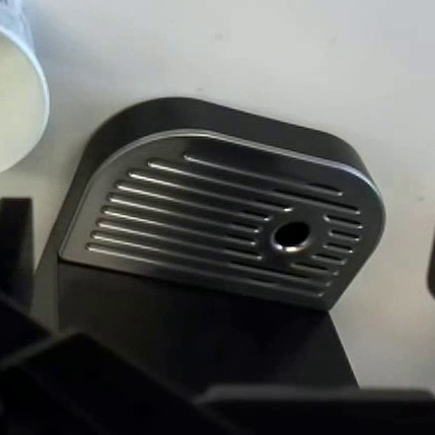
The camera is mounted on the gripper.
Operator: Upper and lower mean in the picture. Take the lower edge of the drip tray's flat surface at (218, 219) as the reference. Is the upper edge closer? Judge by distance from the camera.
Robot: yes
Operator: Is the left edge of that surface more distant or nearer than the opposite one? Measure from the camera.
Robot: nearer
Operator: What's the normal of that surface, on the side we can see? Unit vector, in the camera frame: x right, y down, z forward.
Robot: x=0.19, y=0.65, z=-0.73
